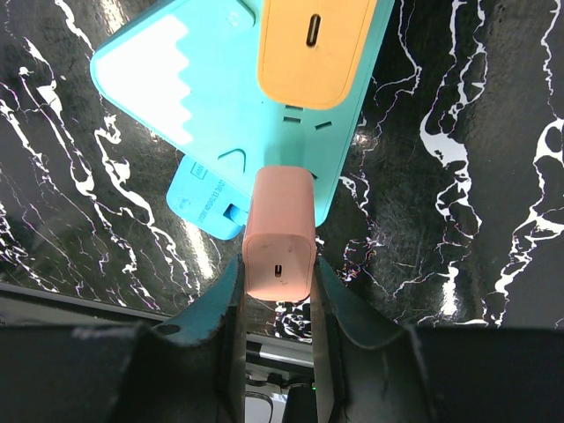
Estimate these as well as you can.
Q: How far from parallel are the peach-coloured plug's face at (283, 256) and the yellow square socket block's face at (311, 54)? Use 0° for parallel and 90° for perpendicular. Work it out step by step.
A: Normal (right, down, forward): x=-0.04, y=0.60, z=-0.80
Other normal: x=-0.05, y=0.69, z=-0.72
Result: 7°
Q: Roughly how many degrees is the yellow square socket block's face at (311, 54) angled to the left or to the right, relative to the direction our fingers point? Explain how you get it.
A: Normal (right, down, forward): x=-0.05, y=0.69, z=-0.72
Fingers: x=0.00, y=-0.76, z=0.65
Result: 3° to the left
